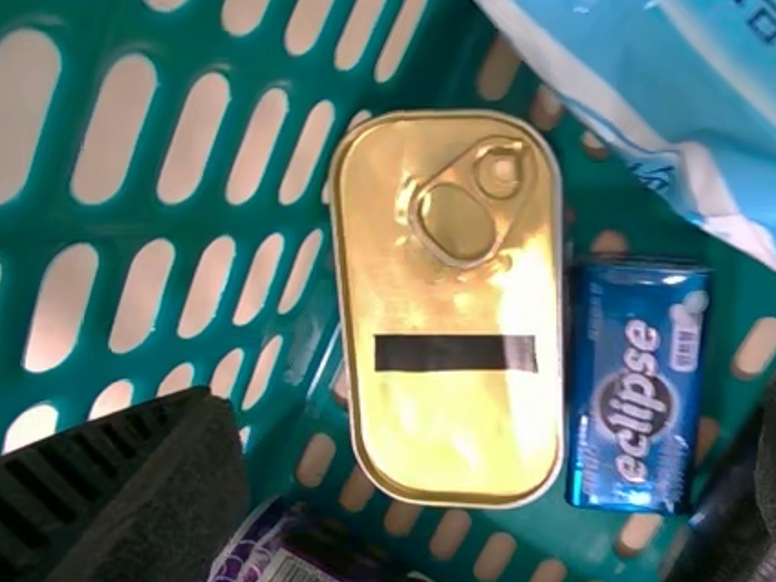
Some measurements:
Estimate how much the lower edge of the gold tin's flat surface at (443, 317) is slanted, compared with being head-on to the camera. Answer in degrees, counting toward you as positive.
-13
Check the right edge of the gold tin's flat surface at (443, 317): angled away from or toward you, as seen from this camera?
toward
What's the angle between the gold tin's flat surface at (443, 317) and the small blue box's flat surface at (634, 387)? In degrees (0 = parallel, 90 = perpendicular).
2 degrees
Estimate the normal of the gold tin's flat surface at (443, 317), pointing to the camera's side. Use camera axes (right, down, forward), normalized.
x=-0.31, y=0.19, z=-0.93
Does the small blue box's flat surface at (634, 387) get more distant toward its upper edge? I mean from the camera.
no
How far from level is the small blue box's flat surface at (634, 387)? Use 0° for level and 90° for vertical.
4 degrees
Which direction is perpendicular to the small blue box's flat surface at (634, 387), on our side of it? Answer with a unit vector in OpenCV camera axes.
x=-0.31, y=0.21, z=-0.92
